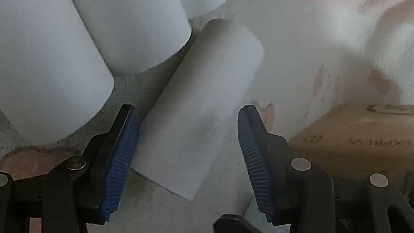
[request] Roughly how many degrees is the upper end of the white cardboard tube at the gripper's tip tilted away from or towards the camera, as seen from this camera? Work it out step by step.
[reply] Ends: upper 241,24; lower 155,184
Axis, lower to upper (right, down, forward): x=0.45, y=-0.87, z=0.18
Result: 13° away from the camera
